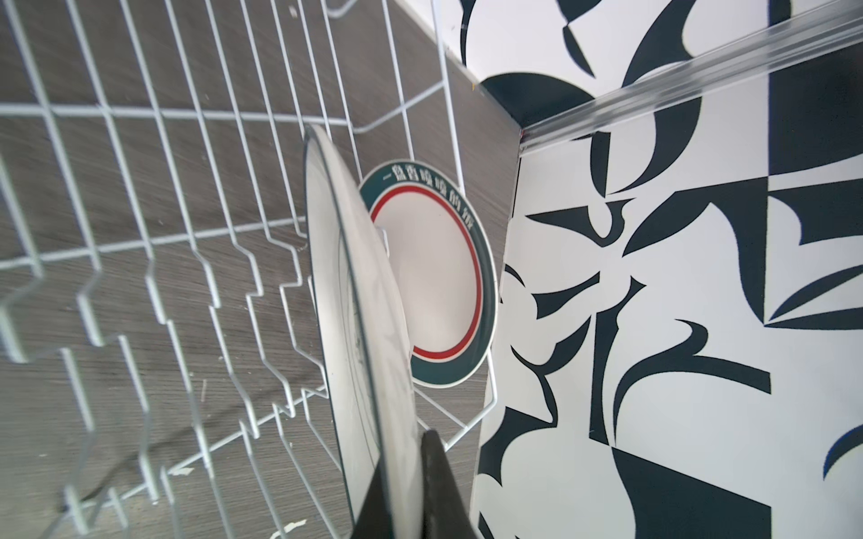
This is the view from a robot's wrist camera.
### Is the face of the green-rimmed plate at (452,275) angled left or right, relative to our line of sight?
Left

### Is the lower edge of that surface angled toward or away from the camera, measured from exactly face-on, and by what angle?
8 deg away

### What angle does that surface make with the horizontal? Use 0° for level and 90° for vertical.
68 deg

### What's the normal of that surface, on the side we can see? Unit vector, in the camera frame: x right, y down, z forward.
x=-0.42, y=0.12, z=-0.90

